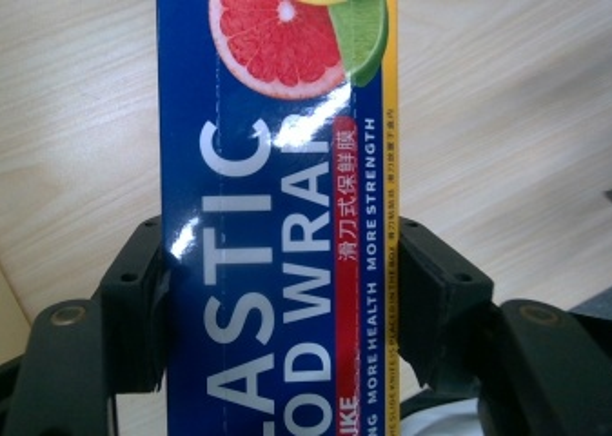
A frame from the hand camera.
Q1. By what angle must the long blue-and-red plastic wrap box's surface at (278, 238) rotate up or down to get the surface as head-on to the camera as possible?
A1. Turn it up by 3 degrees

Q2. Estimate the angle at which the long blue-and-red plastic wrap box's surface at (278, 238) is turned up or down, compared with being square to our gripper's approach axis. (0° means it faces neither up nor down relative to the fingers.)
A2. Up by 17 degrees

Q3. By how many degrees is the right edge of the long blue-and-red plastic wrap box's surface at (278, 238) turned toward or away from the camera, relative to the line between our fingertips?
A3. Away by 2 degrees

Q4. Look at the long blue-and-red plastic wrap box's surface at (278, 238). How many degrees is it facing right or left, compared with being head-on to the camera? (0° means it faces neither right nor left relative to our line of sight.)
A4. Right by 8 degrees

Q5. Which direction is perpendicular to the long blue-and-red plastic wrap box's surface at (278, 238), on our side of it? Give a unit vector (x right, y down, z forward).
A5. [0.20, 0.00, -0.98]

